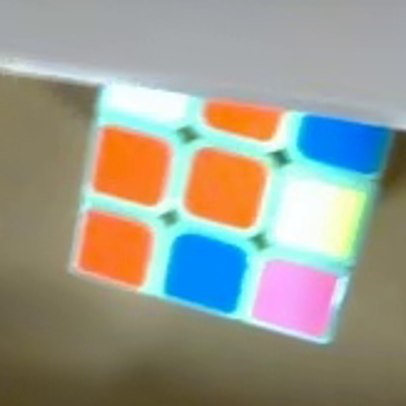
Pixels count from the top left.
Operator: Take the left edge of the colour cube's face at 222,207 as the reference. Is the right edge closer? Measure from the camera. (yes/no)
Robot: Yes.
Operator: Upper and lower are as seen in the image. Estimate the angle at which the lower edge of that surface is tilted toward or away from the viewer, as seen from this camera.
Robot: Away by 25°.
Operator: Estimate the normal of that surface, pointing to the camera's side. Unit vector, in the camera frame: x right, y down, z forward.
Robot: (-0.24, 0.41, -0.88)
